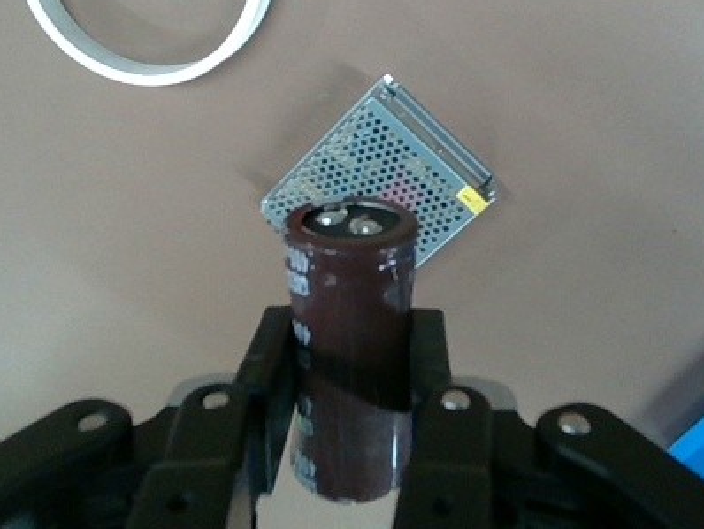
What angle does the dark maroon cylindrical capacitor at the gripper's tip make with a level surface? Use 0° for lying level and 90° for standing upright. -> 6 degrees.
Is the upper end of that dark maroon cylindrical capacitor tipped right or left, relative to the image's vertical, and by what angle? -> 2 degrees left.
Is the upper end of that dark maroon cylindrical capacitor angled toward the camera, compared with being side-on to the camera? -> Yes.
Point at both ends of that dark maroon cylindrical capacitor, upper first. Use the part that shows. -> (x=346, y=199) and (x=354, y=502)
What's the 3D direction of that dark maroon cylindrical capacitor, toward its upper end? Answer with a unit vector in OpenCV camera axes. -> [-0.03, -0.92, -0.40]
